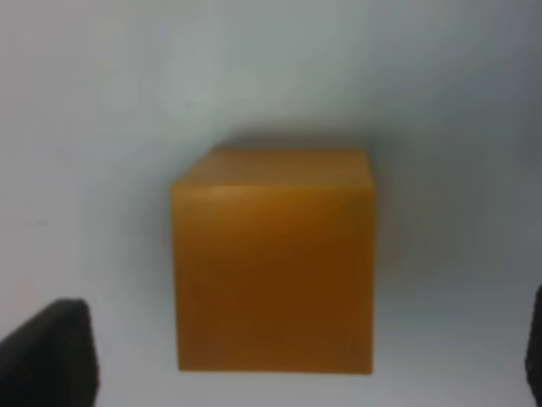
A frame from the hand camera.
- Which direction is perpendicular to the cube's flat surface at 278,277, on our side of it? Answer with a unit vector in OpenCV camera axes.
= x=-0.10, y=0.20, z=-0.97
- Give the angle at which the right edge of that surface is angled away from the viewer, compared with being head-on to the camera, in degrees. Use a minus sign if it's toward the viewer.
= -5
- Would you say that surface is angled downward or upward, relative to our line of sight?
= downward
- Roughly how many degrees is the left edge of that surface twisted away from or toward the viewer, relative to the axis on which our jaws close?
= 6 degrees away from the viewer
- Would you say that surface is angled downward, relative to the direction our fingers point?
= no
